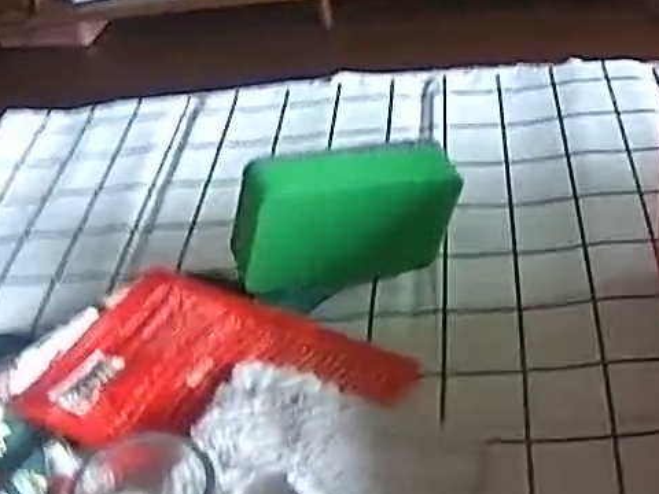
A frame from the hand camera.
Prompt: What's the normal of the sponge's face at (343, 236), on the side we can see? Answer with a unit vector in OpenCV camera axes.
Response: [0.33, 0.69, -0.65]

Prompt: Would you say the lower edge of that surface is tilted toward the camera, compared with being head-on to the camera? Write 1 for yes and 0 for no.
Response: 0

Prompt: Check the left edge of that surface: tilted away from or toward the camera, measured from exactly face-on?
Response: Toward.

